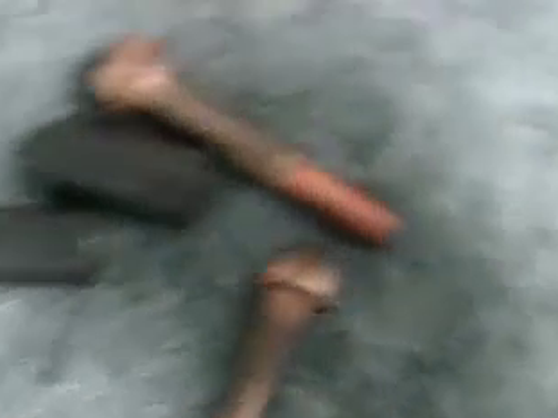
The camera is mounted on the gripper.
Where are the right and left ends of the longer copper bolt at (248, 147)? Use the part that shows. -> (392, 237) and (97, 52)
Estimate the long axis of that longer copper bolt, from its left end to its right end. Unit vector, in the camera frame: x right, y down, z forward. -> [0.85, 0.52, 0.03]
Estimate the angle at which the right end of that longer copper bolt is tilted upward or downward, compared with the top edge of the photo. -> 32° down
